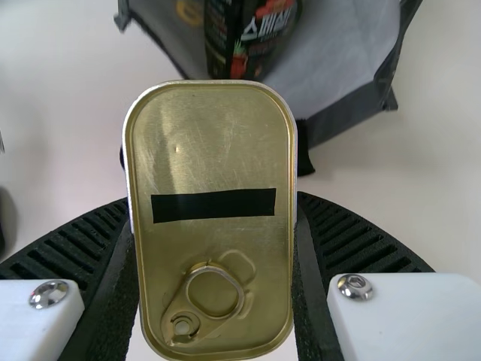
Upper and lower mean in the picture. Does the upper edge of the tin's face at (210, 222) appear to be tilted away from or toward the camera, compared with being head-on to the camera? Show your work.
Normal (right, down, forward): [0.11, 0.09, -0.99]
Result: Toward.
